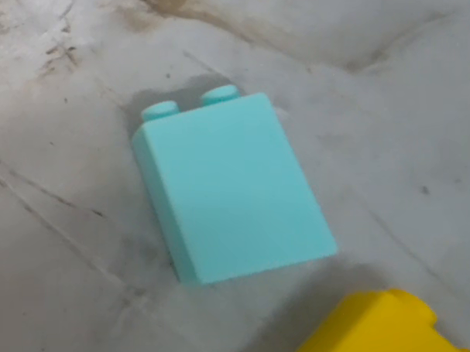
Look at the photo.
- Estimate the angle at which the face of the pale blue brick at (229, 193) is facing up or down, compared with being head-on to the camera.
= 12 degrees up
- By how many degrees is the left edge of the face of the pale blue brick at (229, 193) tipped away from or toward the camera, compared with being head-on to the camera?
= 19 degrees toward
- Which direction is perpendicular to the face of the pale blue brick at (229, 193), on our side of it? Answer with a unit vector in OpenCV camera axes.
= (0.33, -0.22, -0.92)
